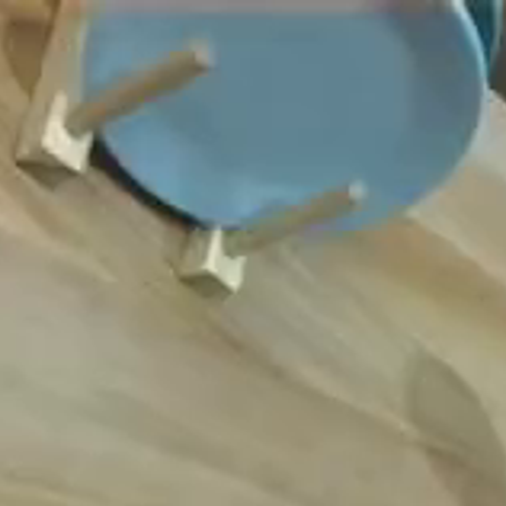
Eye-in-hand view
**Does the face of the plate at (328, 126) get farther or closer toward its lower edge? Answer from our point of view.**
farther

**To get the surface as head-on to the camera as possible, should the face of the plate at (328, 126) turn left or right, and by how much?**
turn it 3 deg right

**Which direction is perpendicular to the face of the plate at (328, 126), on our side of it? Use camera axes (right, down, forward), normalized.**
(-0.07, 0.78, -0.63)

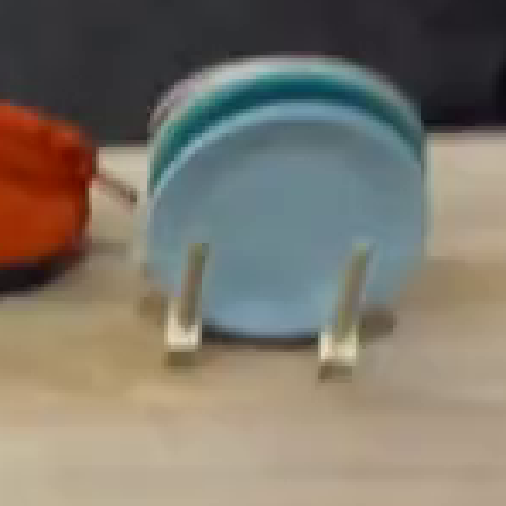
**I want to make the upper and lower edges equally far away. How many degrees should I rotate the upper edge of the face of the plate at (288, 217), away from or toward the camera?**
turn it 33 deg away from the camera

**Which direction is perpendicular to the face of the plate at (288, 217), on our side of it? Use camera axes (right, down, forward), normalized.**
(0.04, 0.57, -0.82)

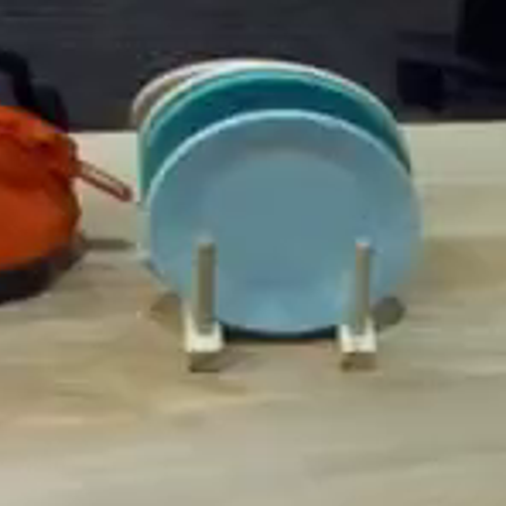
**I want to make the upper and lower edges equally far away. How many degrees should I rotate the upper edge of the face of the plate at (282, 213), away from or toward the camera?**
turn it 36 deg away from the camera

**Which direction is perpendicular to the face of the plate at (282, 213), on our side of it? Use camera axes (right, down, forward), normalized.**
(0.10, 0.60, -0.79)

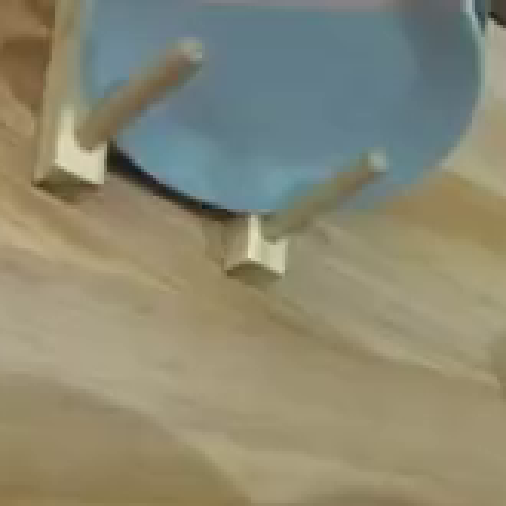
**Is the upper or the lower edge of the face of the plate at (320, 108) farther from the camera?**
lower

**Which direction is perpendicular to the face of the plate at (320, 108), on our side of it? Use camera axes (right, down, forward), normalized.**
(0.03, 0.82, -0.58)

